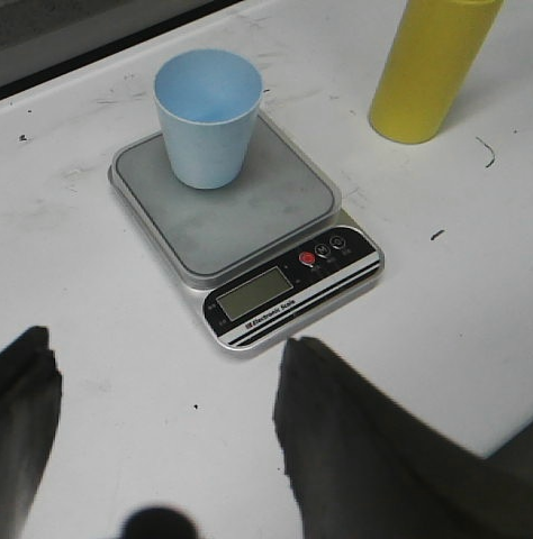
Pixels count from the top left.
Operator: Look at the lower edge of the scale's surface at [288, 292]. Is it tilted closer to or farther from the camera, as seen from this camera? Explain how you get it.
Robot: Normal (right, down, forward): (0.19, -0.38, -0.91)
Result: Closer.
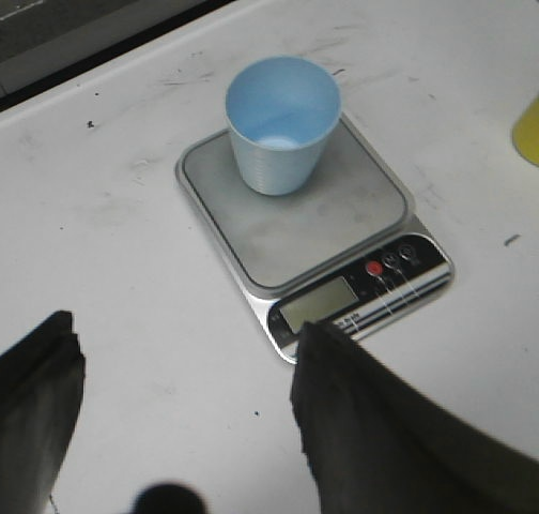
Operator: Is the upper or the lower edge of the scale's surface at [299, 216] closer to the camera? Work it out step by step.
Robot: Normal (right, down, forward): (0.05, -0.35, -0.93)
Result: Lower.
